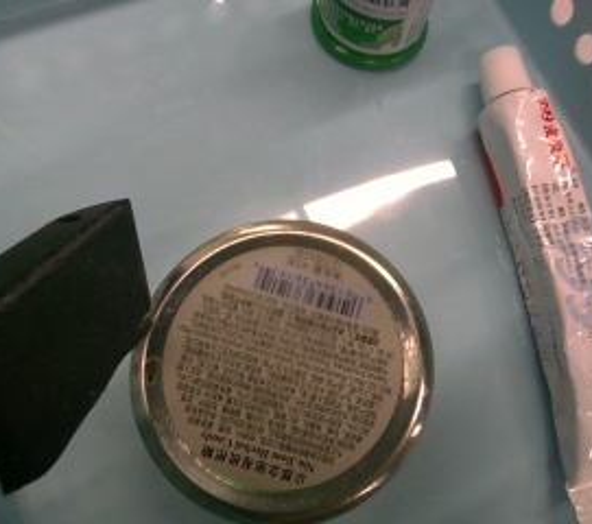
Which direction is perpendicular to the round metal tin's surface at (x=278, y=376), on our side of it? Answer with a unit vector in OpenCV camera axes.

[0.00, -0.22, -0.97]

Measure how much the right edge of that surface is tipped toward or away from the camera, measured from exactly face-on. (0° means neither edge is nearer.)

2 deg toward.

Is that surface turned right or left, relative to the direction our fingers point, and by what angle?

7 deg right.

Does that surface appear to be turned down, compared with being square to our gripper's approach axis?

No.

